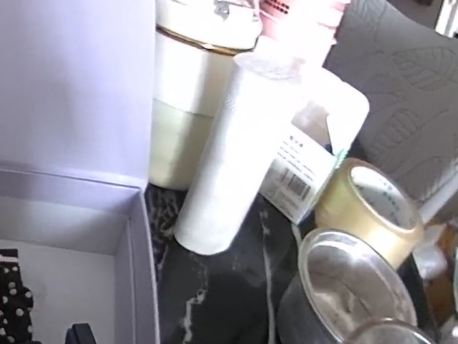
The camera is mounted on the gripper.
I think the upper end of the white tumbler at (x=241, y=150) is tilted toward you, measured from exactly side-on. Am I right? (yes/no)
yes

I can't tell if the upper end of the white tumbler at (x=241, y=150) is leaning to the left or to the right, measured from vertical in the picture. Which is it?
to the right

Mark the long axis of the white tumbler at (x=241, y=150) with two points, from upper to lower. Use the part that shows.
(x=276, y=43) and (x=197, y=254)

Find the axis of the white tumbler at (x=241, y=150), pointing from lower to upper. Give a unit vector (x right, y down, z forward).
x=0.34, y=-0.80, z=-0.50

